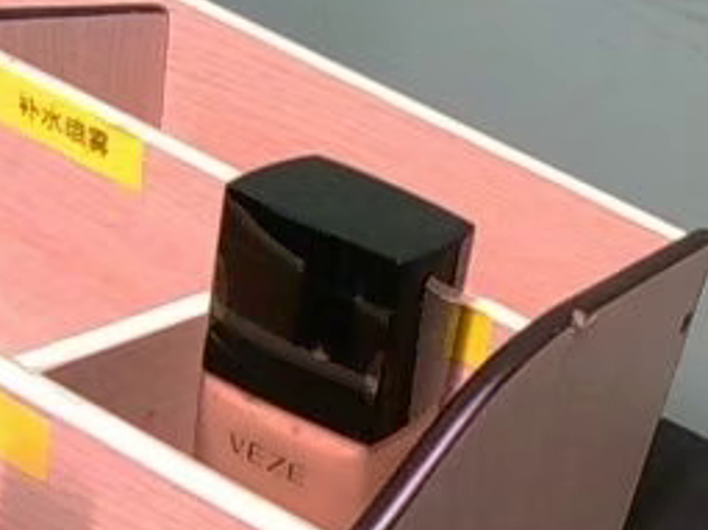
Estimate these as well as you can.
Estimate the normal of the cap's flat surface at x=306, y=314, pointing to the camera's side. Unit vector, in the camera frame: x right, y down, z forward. [-0.55, 0.32, -0.78]
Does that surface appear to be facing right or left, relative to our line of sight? Left
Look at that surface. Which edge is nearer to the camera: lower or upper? The upper edge
